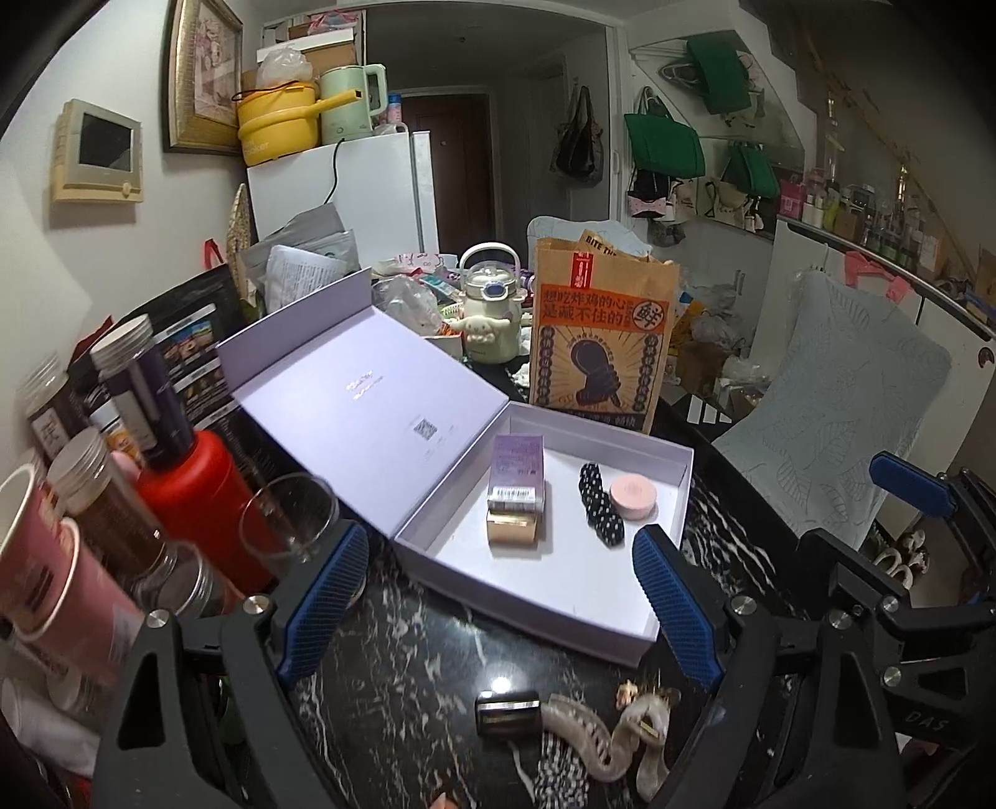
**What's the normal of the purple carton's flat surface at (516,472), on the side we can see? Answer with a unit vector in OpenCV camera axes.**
(0.01, -0.81, -0.59)

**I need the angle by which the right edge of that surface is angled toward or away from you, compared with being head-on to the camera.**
Away by 3°.

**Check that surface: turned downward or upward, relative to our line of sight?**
Up.

